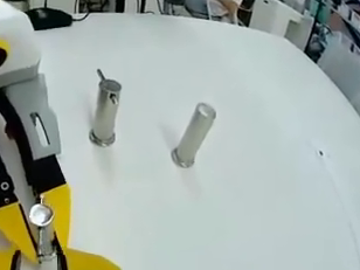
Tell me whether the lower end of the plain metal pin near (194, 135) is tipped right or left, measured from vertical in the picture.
left
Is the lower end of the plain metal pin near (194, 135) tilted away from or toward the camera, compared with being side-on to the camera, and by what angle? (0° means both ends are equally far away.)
38 degrees away from the camera
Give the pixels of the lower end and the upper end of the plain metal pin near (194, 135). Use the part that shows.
(178, 164) and (209, 104)
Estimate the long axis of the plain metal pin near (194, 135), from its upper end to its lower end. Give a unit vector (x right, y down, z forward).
x=-0.36, y=0.69, z=0.63
